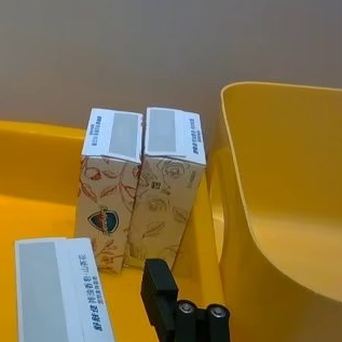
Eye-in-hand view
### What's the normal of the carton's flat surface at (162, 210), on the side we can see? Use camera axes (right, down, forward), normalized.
[0.02, 0.59, -0.81]

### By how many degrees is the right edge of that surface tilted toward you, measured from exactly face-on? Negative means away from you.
0

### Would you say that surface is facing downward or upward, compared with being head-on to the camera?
down

